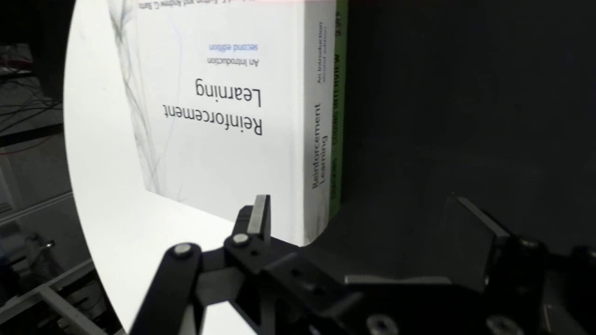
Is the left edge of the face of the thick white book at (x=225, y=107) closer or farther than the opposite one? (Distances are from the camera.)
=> farther
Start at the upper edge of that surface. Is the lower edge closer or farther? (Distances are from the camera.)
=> farther
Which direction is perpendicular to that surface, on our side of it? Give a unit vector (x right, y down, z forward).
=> x=-0.51, y=0.31, z=-0.80
